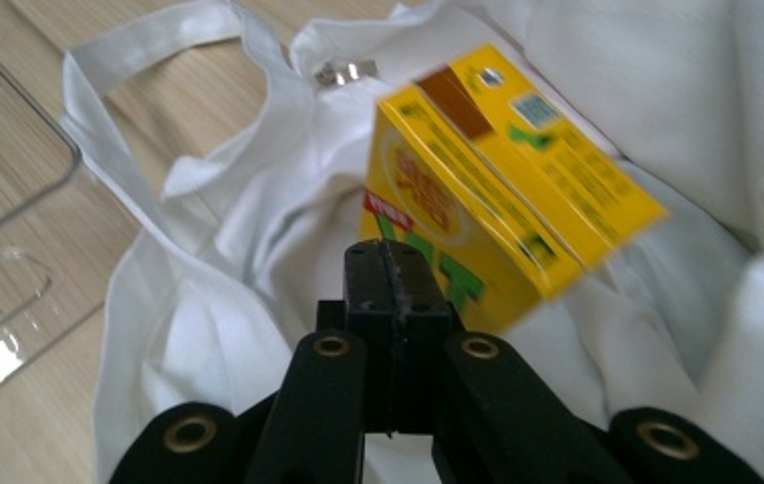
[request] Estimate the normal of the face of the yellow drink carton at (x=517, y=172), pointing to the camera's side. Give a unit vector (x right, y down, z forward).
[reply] x=0.06, y=-0.40, z=-0.91
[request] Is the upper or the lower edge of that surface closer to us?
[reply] The lower edge
